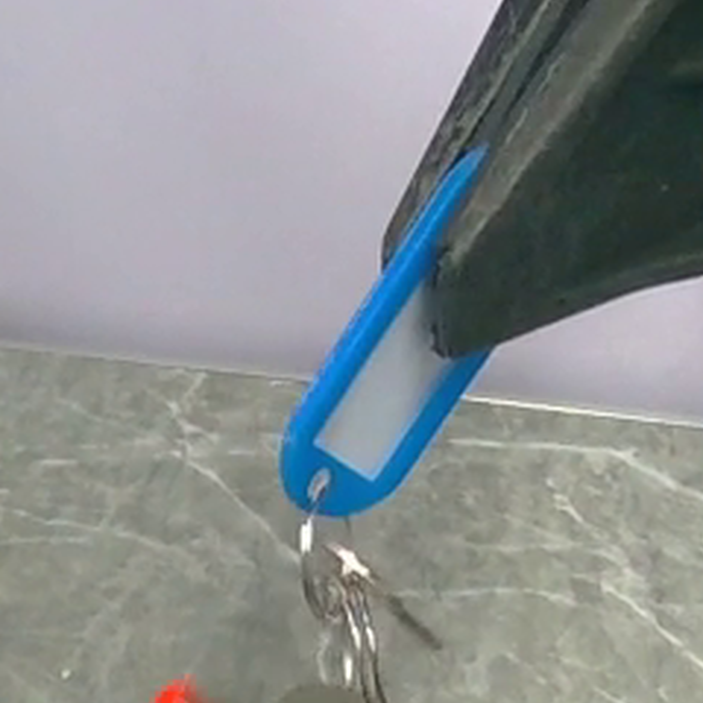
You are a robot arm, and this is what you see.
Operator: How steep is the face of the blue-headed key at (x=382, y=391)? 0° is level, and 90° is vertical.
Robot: 82 degrees
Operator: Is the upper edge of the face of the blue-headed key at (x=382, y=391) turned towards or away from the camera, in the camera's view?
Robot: towards
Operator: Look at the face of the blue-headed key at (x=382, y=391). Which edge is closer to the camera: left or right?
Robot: left
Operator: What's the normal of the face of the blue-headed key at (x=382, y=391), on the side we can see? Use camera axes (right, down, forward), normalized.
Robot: [0.45, 0.27, -0.85]
